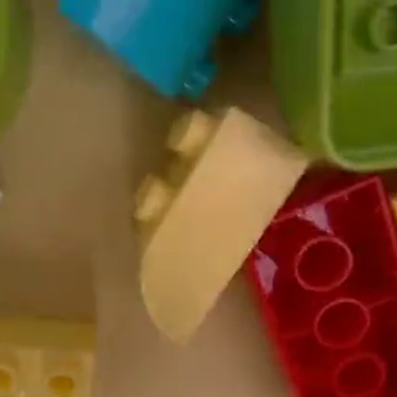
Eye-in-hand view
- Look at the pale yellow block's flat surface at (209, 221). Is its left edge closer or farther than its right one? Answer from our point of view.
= closer
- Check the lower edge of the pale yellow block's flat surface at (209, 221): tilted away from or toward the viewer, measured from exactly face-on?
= away from the viewer
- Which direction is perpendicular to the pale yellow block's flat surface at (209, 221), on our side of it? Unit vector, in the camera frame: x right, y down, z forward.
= (0.13, 0.17, -0.98)
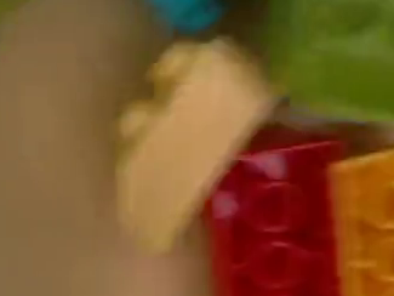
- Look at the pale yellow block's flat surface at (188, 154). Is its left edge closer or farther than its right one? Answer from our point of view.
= closer
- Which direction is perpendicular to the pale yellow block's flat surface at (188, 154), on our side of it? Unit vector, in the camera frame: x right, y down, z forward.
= (0.16, 0.16, -0.97)
